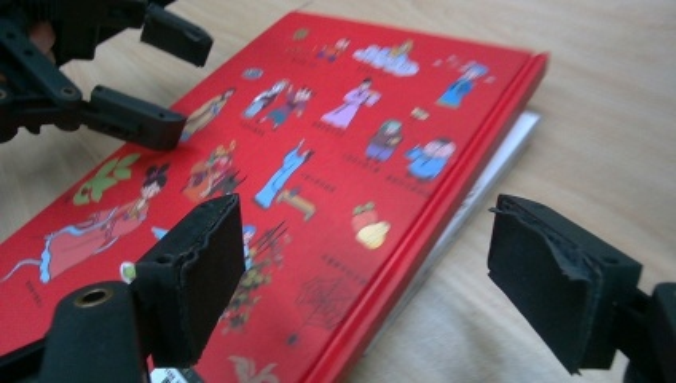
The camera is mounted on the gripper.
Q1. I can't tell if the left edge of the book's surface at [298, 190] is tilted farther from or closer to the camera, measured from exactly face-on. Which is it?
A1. Farther.

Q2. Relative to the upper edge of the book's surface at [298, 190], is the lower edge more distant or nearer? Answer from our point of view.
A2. Nearer.

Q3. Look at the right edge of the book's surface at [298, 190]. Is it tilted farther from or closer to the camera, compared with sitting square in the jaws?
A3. Closer.

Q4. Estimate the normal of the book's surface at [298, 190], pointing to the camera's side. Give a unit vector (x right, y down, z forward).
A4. x=-0.21, y=-0.58, z=-0.78

